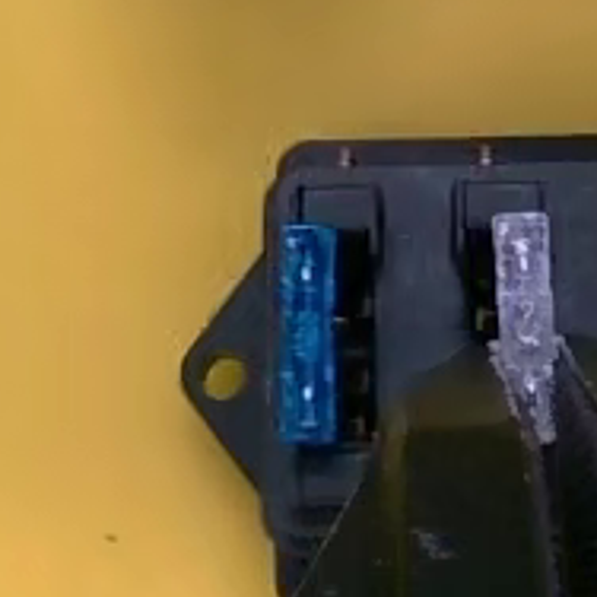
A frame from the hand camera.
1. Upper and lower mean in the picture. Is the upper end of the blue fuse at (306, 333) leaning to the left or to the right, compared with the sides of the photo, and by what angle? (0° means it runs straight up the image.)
right by 1 degree
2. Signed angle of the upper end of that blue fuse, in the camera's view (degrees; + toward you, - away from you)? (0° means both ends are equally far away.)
-7
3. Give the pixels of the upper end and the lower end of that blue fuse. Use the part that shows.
(309, 224) and (303, 443)
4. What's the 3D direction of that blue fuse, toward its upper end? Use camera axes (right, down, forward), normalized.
(0.03, -0.99, 0.16)
